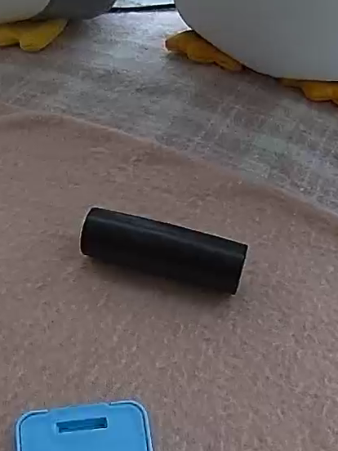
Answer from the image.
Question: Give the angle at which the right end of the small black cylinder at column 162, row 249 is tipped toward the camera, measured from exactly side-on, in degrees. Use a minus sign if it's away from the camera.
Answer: 9

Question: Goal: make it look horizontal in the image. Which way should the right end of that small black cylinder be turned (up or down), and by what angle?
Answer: turn it 16° up

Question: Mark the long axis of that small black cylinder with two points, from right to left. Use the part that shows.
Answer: column 241, row 273 and column 82, row 228

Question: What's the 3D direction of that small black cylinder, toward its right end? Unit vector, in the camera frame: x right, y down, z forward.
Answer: (0.95, 0.26, -0.15)

